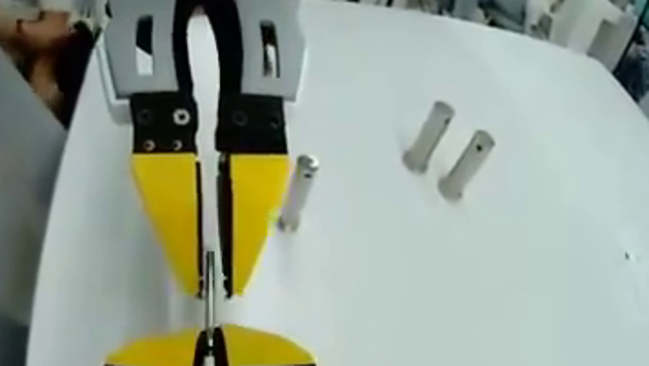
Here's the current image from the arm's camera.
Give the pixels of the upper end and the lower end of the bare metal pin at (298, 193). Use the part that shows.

(310, 155) and (284, 231)

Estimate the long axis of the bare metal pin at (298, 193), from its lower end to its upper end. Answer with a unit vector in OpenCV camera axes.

x=0.25, y=-0.62, z=-0.74

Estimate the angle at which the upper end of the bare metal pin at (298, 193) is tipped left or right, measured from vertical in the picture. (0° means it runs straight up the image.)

19 degrees right

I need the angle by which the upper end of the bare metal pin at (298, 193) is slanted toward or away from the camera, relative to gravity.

1 degree toward

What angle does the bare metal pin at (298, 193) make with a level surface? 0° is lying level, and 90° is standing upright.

89 degrees

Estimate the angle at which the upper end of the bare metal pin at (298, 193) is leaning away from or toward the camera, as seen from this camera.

51 degrees toward

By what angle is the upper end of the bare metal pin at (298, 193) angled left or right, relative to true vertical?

0 degrees

